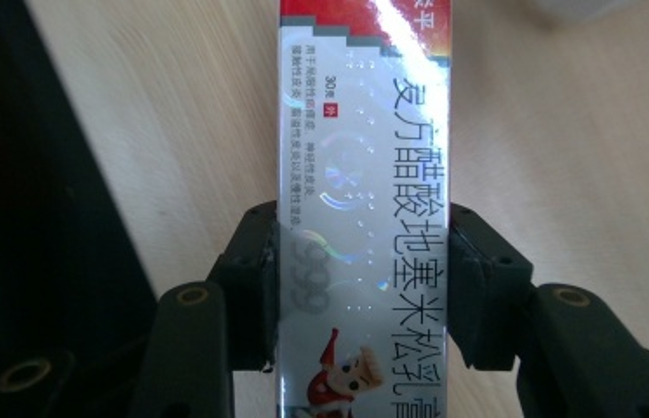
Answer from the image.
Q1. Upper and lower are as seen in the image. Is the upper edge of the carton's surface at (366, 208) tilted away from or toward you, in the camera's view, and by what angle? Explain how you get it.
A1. Normal (right, down, forward): x=-0.05, y=-0.01, z=-1.00
Result: 1° away

